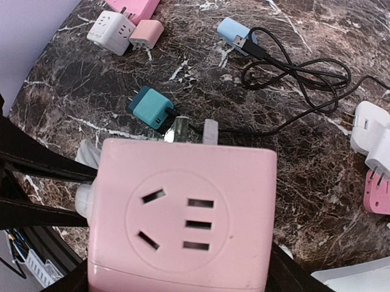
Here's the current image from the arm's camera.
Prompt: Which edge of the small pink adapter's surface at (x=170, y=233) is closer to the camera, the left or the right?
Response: right

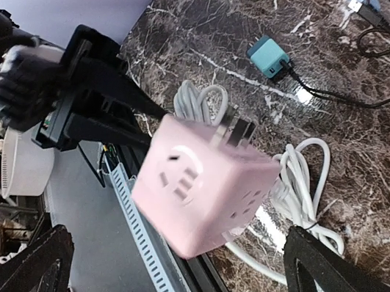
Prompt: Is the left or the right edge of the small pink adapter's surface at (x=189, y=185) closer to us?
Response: right

